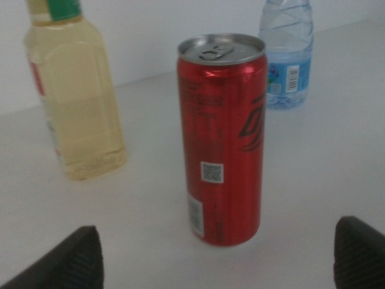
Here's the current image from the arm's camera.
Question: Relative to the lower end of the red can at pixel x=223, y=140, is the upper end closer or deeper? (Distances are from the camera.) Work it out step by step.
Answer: Ends: upper x=221, y=33; lower x=224, y=245
Axis, lower to upper (right, down, forward): (-0.06, -0.81, -0.58)
Result: Closer

